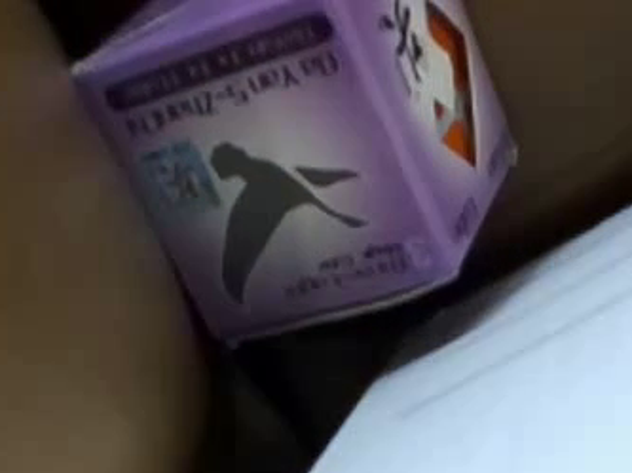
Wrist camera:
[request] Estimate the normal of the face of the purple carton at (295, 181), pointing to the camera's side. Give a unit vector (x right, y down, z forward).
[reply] [-0.29, 0.43, -0.85]
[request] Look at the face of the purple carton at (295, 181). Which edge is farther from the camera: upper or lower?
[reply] lower
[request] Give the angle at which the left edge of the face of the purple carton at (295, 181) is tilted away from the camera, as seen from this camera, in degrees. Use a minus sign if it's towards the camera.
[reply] 19
